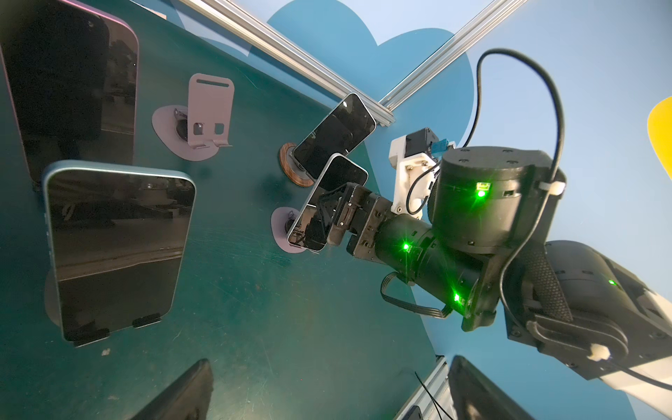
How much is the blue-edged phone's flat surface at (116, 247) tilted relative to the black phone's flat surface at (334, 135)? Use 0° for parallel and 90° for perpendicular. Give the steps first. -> Normal (right, down, forward): x=0.61, y=0.60, z=-0.51
Other normal: x=0.07, y=0.54, z=-0.84
Result: 37 degrees
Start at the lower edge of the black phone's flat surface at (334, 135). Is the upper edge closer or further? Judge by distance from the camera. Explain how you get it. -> Normal (right, down, forward): x=0.07, y=0.54, z=-0.84
Result: closer
